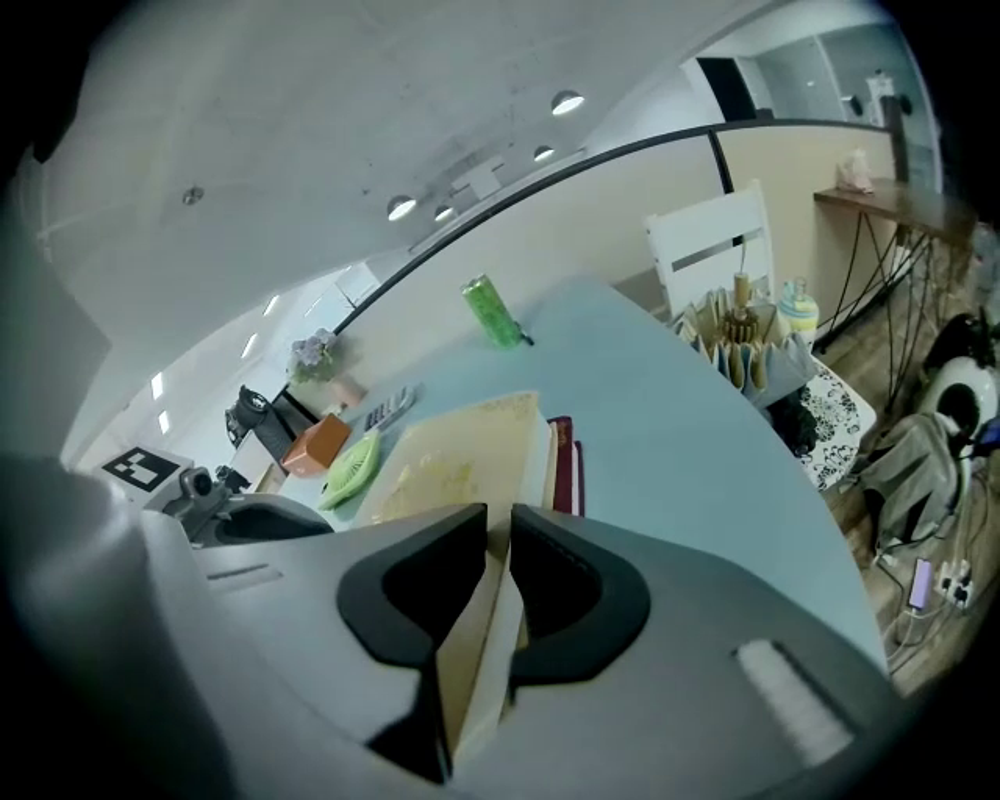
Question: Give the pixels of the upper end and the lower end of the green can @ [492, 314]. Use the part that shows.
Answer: [470, 281] and [513, 346]

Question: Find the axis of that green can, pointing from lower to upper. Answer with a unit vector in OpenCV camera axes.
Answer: [-0.52, -0.65, -0.56]

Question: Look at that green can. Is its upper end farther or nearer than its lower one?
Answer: nearer

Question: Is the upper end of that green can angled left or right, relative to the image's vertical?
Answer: left

